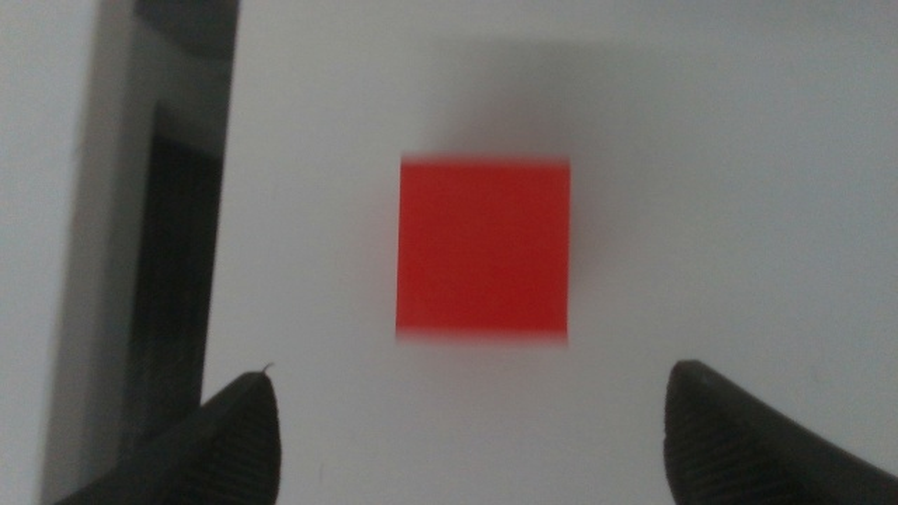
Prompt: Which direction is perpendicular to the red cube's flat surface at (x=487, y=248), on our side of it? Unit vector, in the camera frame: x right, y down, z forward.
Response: x=0.02, y=-0.02, z=-1.00

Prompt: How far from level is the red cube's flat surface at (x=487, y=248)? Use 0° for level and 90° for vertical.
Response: 2 deg

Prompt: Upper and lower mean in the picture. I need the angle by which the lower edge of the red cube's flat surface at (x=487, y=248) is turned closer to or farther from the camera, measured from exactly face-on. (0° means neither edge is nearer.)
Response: 2 deg closer to the camera

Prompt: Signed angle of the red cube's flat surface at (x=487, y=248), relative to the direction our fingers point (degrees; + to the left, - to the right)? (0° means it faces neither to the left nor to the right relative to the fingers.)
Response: -2

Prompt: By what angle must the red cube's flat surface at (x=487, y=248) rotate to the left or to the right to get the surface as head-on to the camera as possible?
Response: turn it 4 deg to the left

